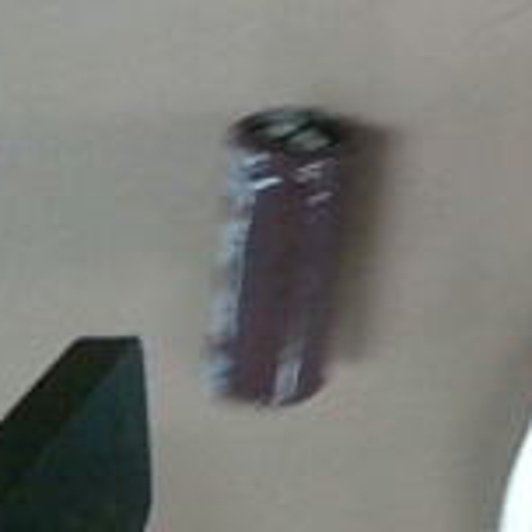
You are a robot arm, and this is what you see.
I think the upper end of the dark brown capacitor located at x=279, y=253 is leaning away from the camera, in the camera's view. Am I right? no
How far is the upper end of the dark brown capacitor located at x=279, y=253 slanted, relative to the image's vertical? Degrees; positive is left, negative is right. -4
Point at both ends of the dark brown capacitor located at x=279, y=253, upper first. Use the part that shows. x=288, y=109 and x=270, y=404
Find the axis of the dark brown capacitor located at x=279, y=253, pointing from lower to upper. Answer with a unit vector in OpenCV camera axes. [0.03, -0.92, -0.38]
